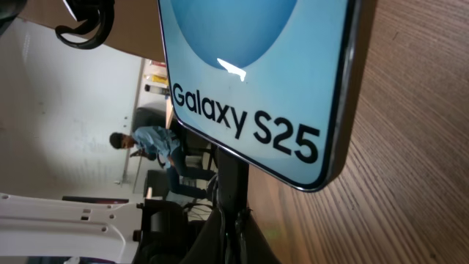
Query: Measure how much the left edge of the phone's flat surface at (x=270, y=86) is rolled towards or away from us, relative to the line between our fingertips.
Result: Away by 47°
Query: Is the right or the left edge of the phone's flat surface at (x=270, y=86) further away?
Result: Left
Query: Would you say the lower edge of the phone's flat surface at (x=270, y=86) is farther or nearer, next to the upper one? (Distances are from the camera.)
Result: Farther
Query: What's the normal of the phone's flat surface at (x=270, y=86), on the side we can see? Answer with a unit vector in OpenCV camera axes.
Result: [-0.73, 0.30, -0.61]
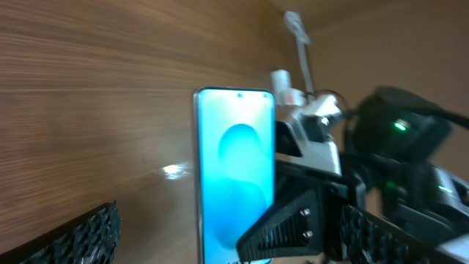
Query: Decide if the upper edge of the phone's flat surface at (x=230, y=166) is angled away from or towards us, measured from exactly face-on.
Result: Towards
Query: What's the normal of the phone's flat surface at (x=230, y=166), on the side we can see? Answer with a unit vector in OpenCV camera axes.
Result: [0.43, 0.16, -0.89]
